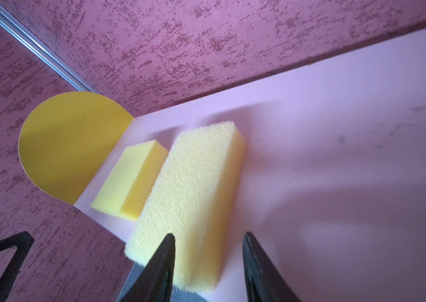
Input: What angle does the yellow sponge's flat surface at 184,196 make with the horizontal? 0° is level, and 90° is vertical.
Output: 2°
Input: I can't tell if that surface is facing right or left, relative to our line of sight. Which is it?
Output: left
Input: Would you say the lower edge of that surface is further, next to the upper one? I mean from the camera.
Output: no
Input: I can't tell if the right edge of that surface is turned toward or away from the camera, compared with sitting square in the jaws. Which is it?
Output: toward
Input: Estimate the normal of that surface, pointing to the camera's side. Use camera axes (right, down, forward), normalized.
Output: x=-0.49, y=-0.57, z=-0.66
